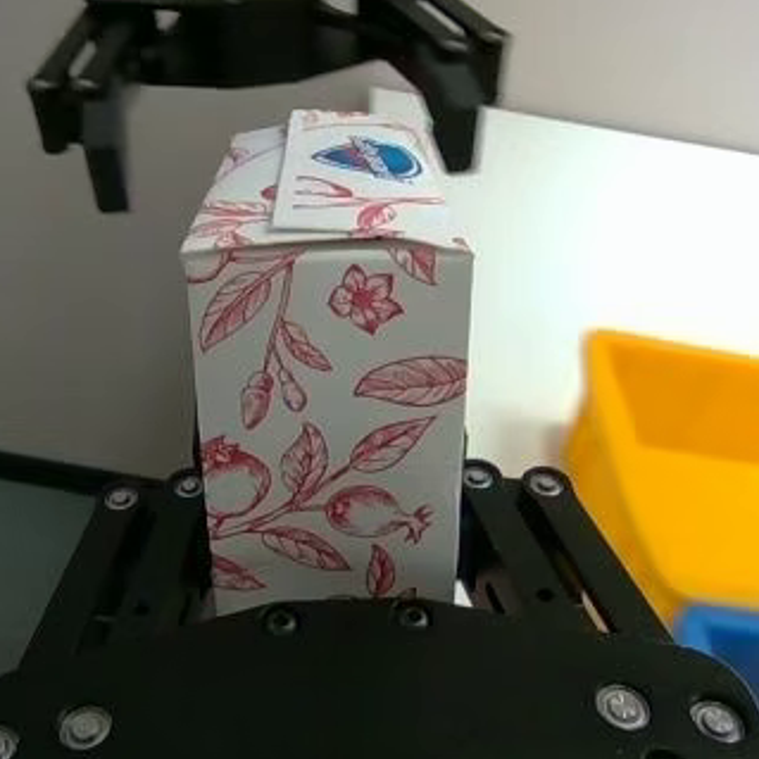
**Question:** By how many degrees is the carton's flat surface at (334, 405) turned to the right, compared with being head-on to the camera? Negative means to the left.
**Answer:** 1

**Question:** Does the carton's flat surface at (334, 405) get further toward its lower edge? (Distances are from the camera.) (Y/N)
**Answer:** Y

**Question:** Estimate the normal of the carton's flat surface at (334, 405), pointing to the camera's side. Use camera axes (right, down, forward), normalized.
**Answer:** (0.06, 0.51, -0.86)

